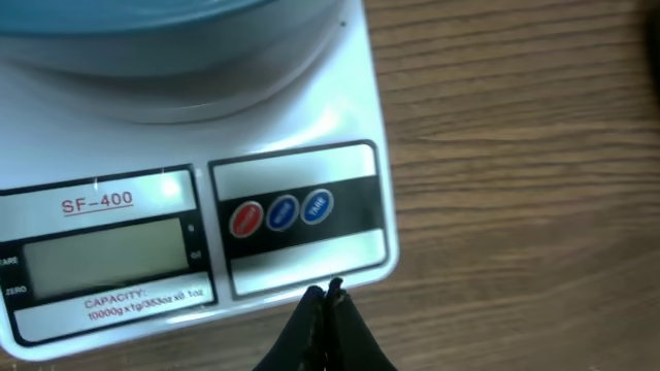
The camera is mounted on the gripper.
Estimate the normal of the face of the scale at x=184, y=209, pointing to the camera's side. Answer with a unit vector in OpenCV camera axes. (0.24, 0.06, -0.97)
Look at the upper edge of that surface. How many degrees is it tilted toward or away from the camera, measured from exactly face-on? 7° toward
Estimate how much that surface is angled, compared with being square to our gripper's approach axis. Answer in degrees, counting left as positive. -15
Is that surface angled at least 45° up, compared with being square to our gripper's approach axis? no
